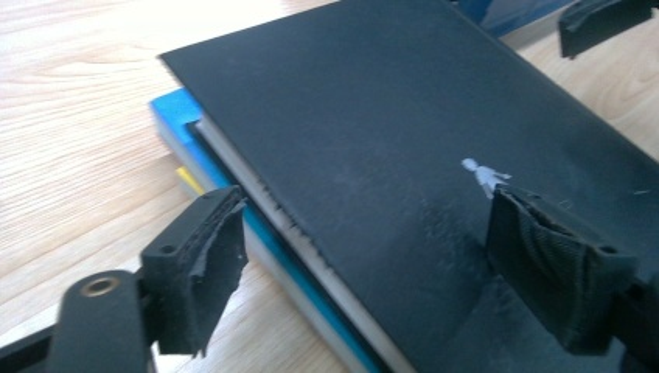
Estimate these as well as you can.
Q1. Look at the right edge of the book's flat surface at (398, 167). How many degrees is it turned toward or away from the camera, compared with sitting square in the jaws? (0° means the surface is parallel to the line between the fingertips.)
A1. 11 degrees away

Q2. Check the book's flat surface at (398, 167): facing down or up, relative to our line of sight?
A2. up

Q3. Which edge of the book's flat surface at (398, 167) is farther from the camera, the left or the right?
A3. right

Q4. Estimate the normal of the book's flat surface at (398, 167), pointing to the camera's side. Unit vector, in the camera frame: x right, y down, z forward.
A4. x=0.20, y=-0.48, z=-0.85

